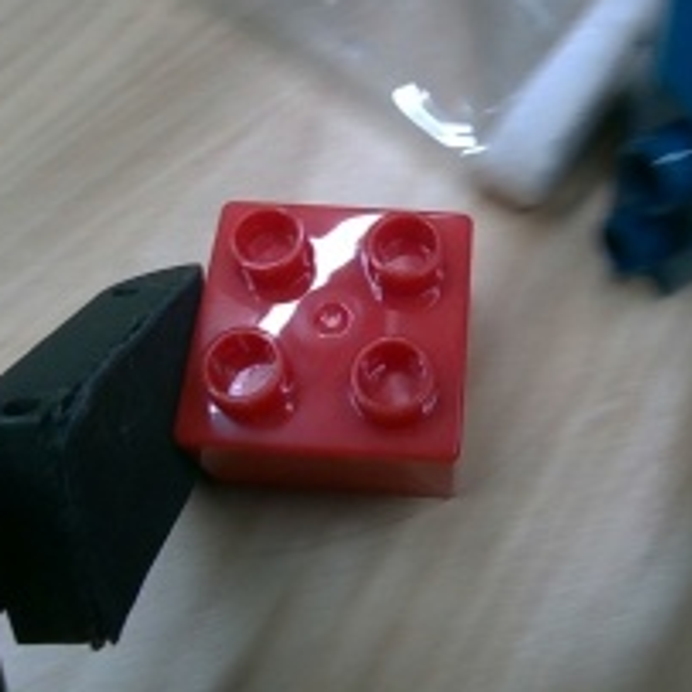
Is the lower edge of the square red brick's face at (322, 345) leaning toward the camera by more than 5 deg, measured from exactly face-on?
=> Yes
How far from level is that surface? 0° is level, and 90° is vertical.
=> 5 deg
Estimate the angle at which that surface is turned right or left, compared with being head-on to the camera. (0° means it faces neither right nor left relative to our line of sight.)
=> 14 deg left
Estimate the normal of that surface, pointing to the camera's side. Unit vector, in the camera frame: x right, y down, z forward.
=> [-0.20, -0.37, -0.91]
